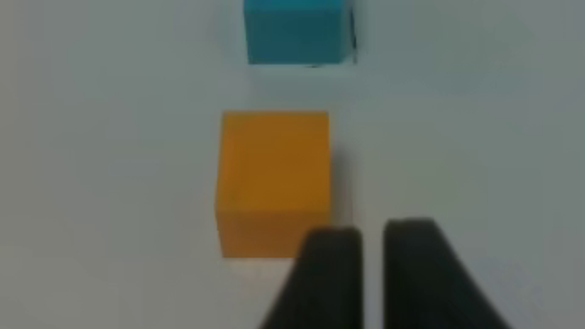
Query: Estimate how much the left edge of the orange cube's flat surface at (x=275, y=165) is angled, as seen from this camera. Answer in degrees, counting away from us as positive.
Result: 6
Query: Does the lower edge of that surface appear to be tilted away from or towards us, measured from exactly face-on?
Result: towards
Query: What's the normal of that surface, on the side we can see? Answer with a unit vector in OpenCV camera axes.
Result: x=-0.08, y=-0.47, z=-0.88
